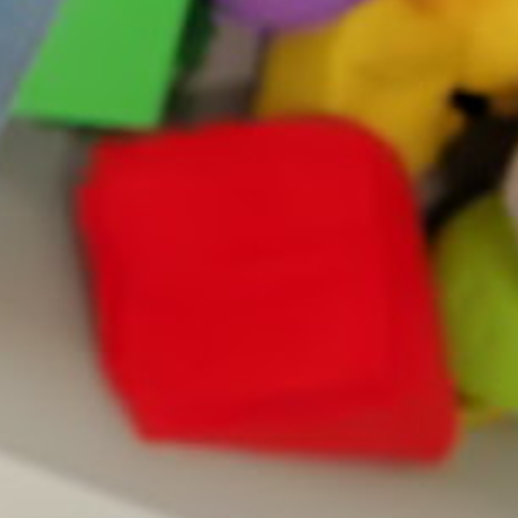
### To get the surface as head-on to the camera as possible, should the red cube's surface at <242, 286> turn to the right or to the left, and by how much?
turn it 5° right

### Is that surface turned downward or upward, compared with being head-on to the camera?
up

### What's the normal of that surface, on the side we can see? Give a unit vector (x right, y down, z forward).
(-0.08, -0.23, -0.97)

